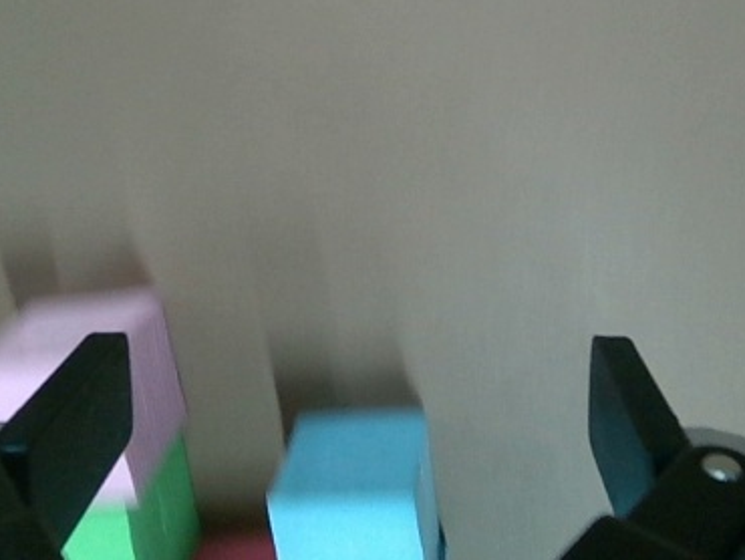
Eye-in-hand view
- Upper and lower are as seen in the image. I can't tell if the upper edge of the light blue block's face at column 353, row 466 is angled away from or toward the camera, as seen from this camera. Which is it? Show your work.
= Normal (right, down, forward): (-0.08, -0.95, -0.31)
Result: Away
